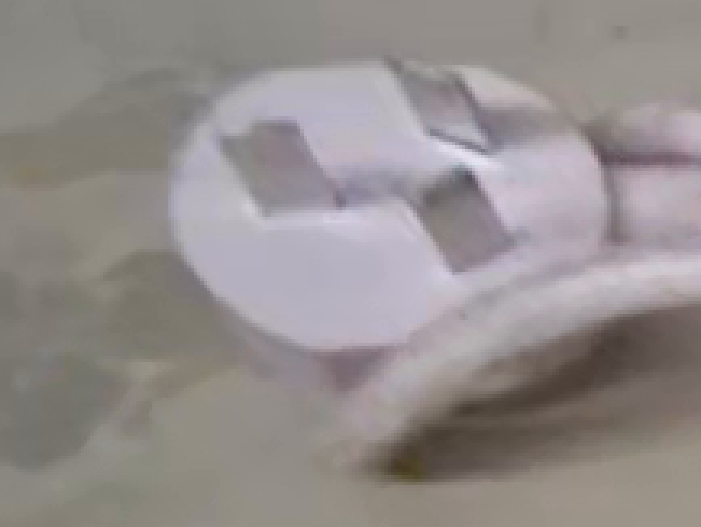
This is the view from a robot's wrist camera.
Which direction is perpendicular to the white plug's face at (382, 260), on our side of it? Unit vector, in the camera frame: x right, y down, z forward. (-0.38, -0.15, -0.91)
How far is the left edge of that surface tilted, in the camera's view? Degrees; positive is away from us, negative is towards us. 22
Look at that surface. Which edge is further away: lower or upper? Upper.
